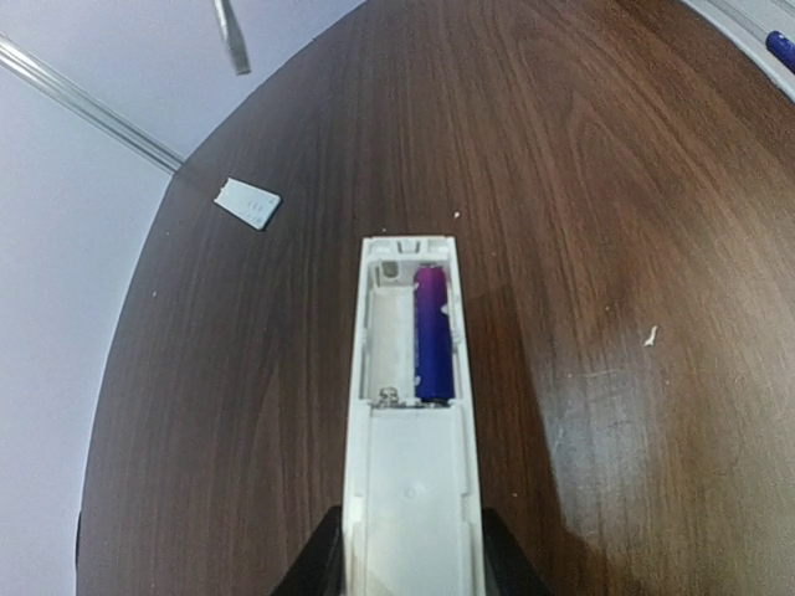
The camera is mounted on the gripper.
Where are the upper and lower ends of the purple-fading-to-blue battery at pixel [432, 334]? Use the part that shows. [430, 266] and [434, 402]
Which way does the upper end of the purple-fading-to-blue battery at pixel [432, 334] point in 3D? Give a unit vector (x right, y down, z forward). [0.03, -0.77, 0.64]
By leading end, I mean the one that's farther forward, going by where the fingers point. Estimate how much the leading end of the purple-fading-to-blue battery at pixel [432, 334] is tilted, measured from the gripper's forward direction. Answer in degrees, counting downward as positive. -28
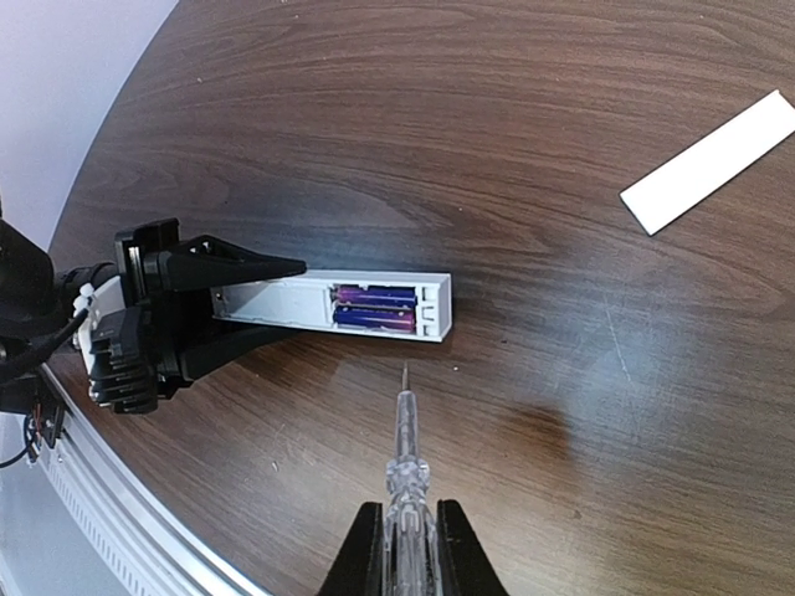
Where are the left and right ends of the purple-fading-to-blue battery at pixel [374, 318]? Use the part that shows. [334, 314] and [414, 322]
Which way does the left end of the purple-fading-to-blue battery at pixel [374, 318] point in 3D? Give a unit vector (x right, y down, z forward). [-0.94, -0.07, 0.34]
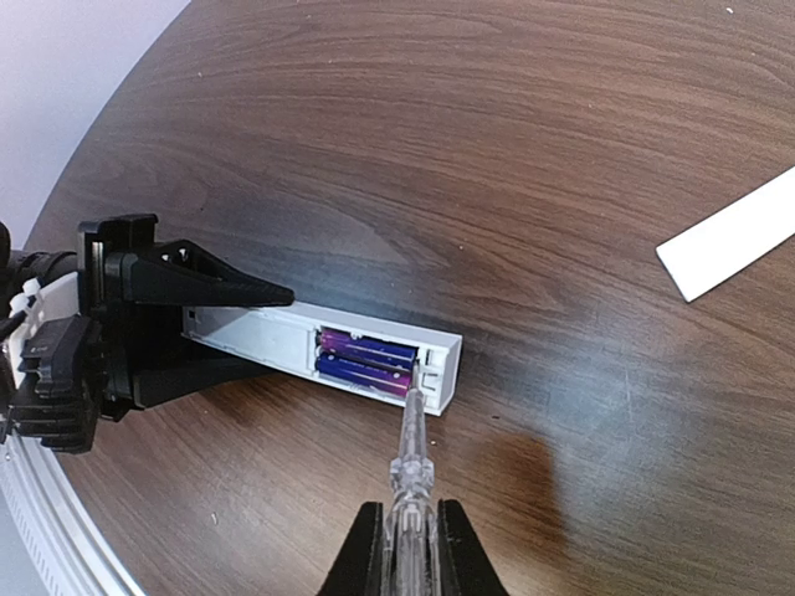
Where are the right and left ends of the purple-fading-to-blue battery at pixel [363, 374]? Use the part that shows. [409, 386] and [316, 361]
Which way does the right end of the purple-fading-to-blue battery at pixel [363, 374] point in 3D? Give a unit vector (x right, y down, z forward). [0.92, 0.18, -0.35]
